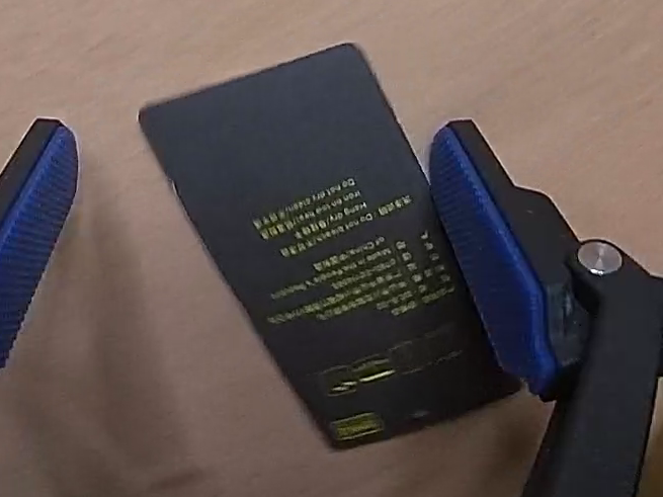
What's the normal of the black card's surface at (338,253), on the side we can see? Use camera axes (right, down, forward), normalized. (-0.11, 0.39, -0.91)
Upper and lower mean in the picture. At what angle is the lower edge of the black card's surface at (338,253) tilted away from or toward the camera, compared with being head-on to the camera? Away by 24°
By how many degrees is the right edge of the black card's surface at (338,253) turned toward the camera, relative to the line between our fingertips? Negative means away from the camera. 14
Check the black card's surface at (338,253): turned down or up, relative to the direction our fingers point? Up
